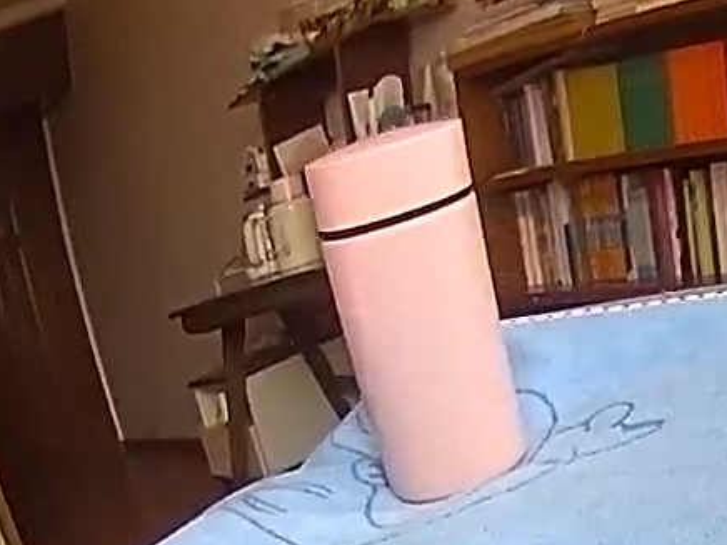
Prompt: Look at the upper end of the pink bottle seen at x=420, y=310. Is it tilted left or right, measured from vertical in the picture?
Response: Left

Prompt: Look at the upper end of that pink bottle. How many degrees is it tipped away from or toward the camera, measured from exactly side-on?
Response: Toward by 16 deg

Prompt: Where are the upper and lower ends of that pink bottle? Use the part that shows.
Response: x=384, y=132 and x=464, y=490

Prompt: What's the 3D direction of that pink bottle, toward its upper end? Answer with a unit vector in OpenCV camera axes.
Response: x=-0.27, y=-0.94, z=-0.22

